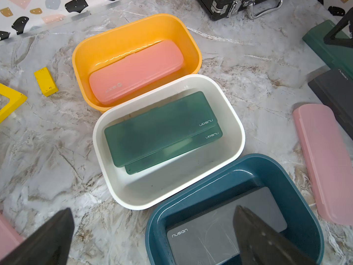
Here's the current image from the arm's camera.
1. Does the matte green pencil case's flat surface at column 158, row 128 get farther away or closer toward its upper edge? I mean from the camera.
Farther away
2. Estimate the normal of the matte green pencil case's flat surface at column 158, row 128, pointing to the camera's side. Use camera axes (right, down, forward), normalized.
[0.14, -0.26, -0.95]
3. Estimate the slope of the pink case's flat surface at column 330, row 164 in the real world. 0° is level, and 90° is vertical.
0 degrees
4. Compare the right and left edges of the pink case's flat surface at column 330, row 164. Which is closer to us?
Left
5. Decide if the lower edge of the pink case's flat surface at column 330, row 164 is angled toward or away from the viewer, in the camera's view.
Toward
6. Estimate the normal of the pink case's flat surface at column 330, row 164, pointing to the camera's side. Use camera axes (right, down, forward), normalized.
[0.15, -0.27, -0.95]
